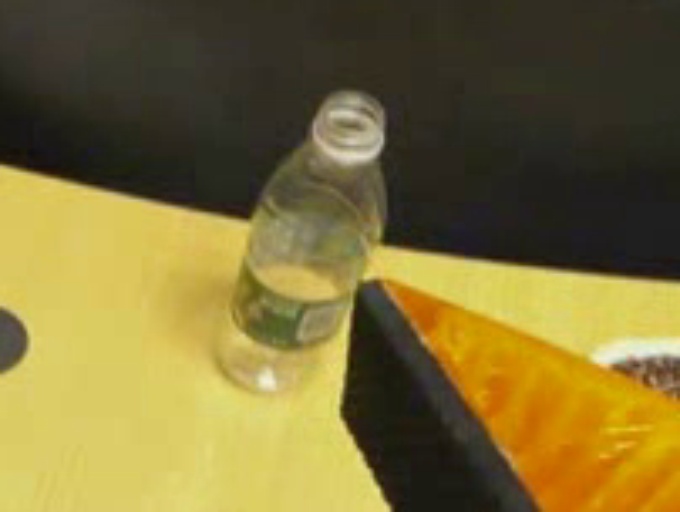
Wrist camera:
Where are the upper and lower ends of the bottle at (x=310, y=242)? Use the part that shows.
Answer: (x=359, y=92) and (x=256, y=390)
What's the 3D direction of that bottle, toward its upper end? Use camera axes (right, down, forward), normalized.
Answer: x=0.23, y=-0.73, z=-0.65
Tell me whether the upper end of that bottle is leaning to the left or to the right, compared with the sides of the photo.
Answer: Right
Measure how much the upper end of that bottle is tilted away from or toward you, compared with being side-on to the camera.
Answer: 41 degrees toward
